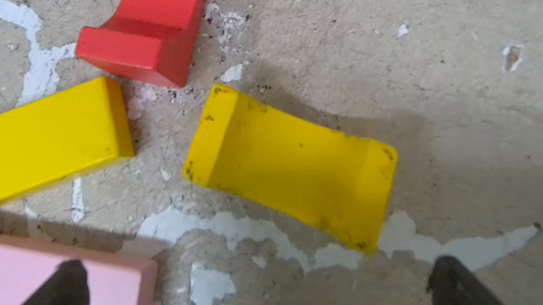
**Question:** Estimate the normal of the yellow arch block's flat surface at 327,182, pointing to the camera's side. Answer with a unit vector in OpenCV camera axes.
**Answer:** (-0.25, -0.14, -0.96)

